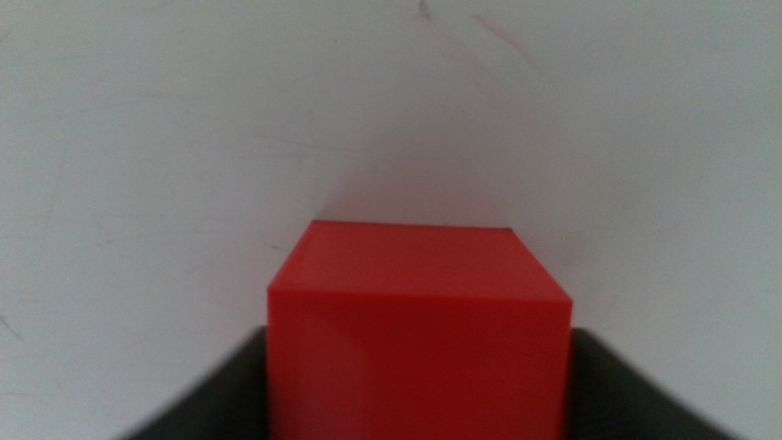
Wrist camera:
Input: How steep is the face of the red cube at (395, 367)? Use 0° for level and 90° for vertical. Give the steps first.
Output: Normal (right, down, forward): x=0.04, y=0.19, z=-0.98
Up: x=0.00, y=0.21, z=-0.98
Result: 2°
